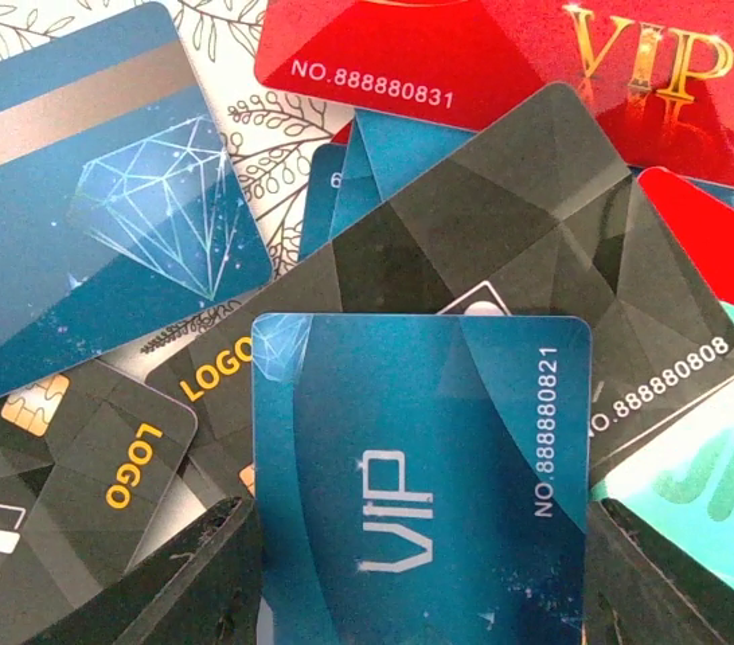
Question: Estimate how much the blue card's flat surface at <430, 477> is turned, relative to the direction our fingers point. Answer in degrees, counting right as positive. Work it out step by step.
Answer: Normal (right, down, forward): [-0.16, 0.06, -0.98]
Fingers: [0.08, -0.42, 0.90]
Result: -4

